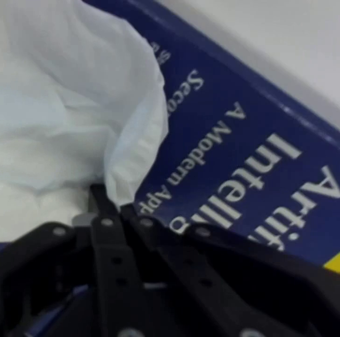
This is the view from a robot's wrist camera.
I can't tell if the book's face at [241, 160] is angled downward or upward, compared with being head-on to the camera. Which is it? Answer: down
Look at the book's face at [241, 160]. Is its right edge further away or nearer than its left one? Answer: further away
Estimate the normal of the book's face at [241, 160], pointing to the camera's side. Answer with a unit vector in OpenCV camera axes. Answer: (0.09, 0.27, -0.96)
